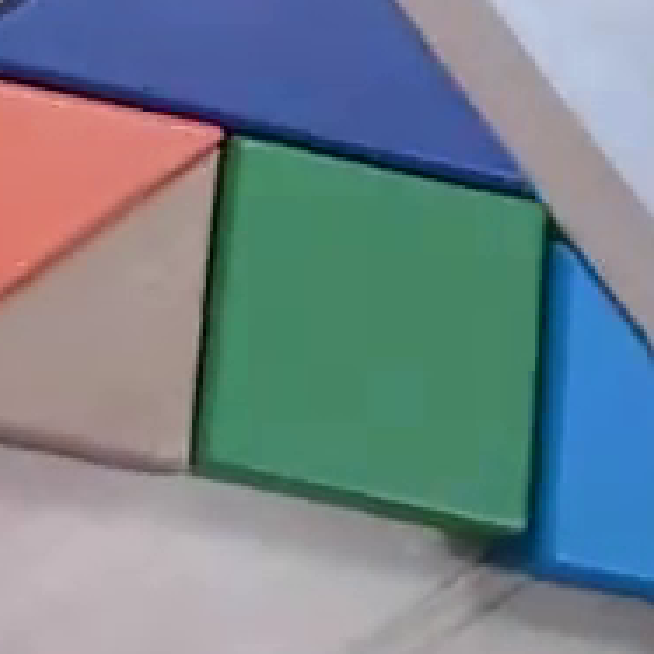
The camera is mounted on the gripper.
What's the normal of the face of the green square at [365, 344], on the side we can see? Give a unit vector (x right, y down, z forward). x=0.46, y=-0.15, z=-0.87
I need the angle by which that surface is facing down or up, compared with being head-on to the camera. 9 degrees up
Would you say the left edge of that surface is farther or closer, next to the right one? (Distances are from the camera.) closer
